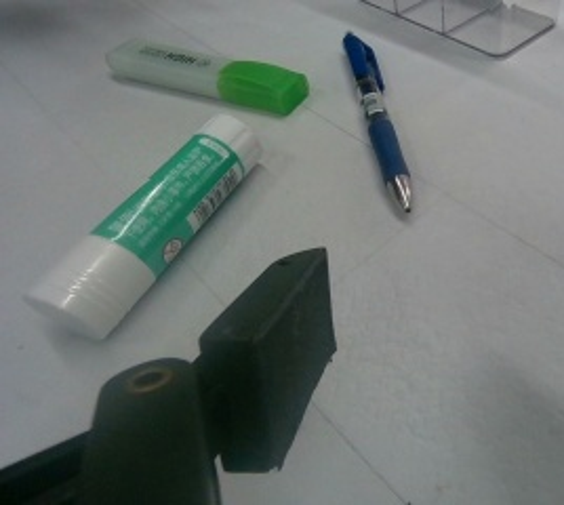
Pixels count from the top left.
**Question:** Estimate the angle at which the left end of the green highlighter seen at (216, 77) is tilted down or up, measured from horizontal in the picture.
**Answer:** Up by 13°

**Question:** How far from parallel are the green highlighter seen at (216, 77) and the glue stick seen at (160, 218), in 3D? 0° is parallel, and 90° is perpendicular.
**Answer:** 87°

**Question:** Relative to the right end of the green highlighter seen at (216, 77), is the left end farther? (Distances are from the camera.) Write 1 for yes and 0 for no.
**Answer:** 1

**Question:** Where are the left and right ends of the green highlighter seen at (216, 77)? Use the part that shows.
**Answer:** (106, 51) and (307, 99)

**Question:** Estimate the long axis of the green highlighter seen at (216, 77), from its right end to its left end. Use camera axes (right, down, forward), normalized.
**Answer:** [-0.79, -0.29, 0.55]

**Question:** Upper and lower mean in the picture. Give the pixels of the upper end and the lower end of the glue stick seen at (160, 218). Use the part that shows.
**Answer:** (247, 128) and (58, 324)

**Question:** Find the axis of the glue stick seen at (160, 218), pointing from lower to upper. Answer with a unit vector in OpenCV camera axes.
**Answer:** [0.50, -0.75, 0.43]

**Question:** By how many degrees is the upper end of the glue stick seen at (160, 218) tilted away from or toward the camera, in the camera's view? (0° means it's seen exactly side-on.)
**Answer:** Away by 22°

